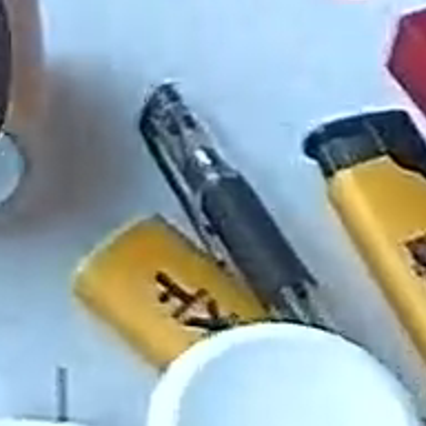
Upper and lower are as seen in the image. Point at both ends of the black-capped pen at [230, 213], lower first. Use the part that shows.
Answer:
[319, 329] and [144, 94]
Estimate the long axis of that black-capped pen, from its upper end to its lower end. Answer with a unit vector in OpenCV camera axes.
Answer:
[0.41, 0.59, -0.69]
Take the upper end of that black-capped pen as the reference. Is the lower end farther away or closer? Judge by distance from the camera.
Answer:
closer
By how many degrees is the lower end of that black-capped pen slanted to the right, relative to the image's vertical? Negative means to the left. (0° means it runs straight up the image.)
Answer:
37
